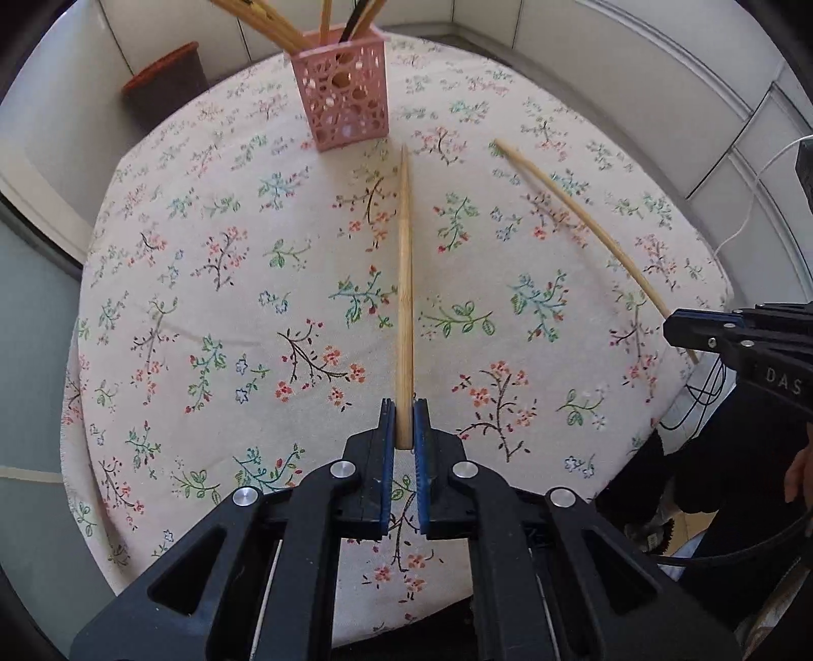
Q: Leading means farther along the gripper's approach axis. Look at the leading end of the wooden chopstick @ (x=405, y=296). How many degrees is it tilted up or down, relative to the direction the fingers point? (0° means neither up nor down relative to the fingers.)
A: 44° up.
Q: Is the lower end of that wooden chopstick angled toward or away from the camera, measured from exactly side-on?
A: Toward the camera.
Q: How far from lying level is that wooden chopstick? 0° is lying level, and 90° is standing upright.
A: 13°.
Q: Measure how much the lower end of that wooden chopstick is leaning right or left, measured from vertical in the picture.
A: 0°.
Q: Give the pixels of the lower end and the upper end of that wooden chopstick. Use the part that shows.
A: (x=404, y=449) and (x=405, y=145)
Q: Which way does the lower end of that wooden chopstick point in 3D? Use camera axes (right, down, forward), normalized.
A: (0.00, 0.85, -0.52)
